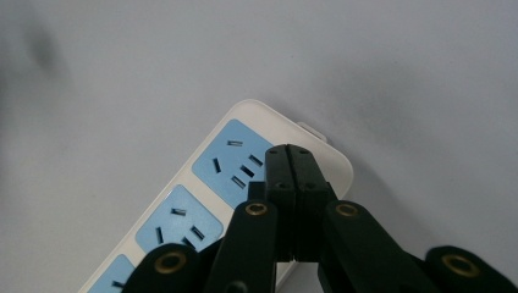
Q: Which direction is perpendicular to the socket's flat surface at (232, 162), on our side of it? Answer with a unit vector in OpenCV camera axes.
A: (-0.23, -0.32, -0.92)
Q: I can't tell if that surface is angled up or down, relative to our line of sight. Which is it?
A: up
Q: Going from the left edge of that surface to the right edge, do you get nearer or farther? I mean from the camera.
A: nearer
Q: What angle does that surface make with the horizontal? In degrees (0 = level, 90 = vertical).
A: 1°
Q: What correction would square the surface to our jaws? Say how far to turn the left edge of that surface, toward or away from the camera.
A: turn it toward the camera by 14°
